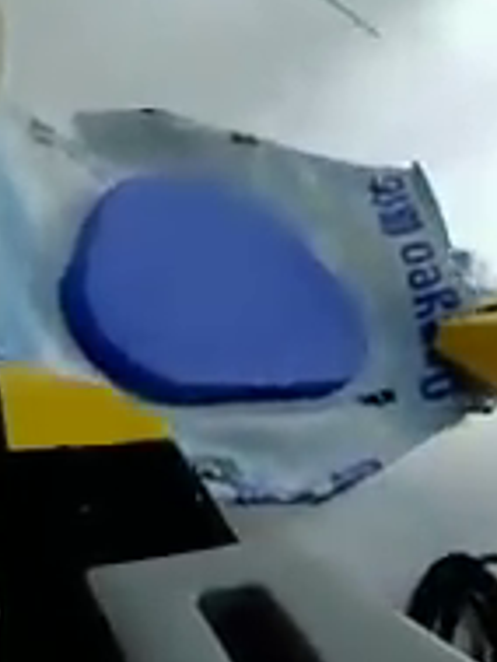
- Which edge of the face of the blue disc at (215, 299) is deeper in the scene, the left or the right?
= The right edge
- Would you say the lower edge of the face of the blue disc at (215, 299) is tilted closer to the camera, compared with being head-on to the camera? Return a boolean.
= True
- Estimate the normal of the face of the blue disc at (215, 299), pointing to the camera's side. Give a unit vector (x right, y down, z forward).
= x=0.72, y=-0.37, z=-0.58
